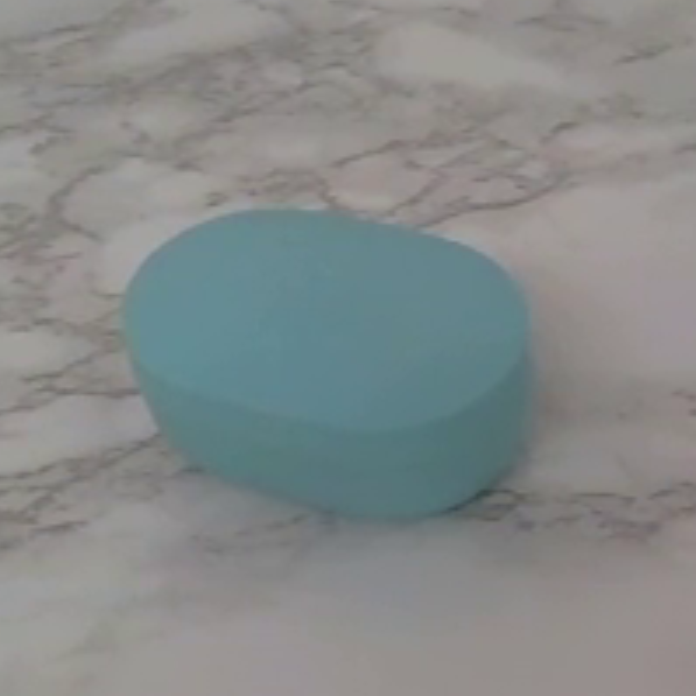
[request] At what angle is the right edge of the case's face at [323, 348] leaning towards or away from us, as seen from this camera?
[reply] 11° towards
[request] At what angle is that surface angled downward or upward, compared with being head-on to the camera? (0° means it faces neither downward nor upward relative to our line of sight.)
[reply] 43° up
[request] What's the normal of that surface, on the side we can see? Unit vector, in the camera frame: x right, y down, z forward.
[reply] x=-0.12, y=-0.68, z=-0.72
